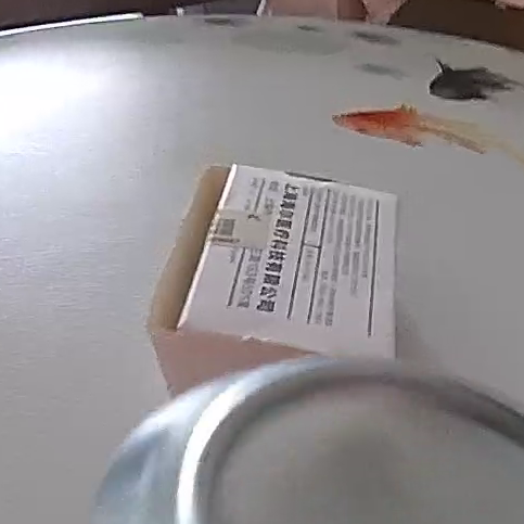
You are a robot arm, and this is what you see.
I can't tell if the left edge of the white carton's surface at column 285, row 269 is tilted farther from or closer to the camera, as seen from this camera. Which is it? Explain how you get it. Normal (right, down, forward): (0.12, -0.75, -0.65)
Result: Closer
